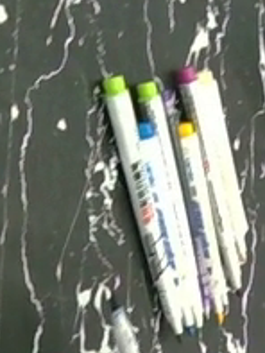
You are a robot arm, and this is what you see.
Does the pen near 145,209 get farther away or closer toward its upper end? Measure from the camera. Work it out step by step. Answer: Ends: upper 110,77; lower 178,334
Axis, lower to upper (right, down, forward): [-0.25, -0.95, -0.21]
Result: Closer.
